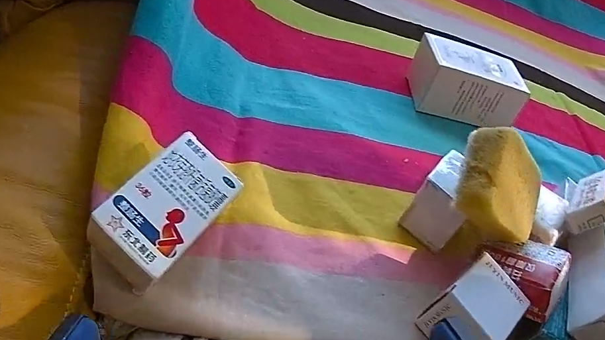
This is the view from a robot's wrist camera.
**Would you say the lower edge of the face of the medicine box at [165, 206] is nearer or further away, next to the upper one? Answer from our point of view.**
Nearer.

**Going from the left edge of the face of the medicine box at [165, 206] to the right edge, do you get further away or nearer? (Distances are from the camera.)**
Further away.

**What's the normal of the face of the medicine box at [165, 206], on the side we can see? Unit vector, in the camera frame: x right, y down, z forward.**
x=0.50, y=-0.43, z=-0.76

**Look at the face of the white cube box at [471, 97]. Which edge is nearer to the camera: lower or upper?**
The upper edge.

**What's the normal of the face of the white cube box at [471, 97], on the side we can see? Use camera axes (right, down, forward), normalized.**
x=0.00, y=0.74, z=-0.67

